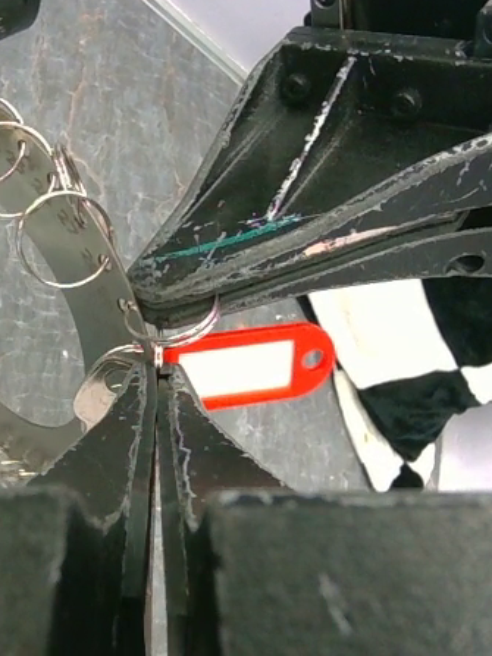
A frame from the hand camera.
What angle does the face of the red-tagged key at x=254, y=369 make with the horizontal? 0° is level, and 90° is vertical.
44°
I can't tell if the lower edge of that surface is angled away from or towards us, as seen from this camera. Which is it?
Away from us
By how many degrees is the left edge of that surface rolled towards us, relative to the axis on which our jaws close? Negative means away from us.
12
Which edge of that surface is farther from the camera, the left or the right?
The right edge
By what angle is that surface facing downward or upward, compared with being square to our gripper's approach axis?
Upward by 25°
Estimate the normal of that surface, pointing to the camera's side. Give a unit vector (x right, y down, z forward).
(0.32, 0.46, -0.83)
